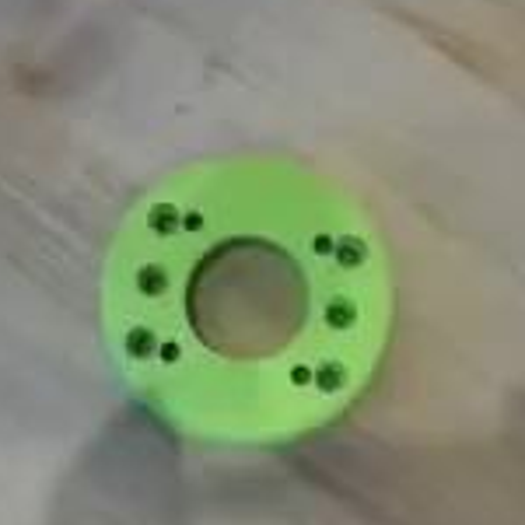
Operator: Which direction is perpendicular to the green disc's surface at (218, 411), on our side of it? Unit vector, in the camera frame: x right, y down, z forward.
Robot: (0.02, -0.16, -0.99)
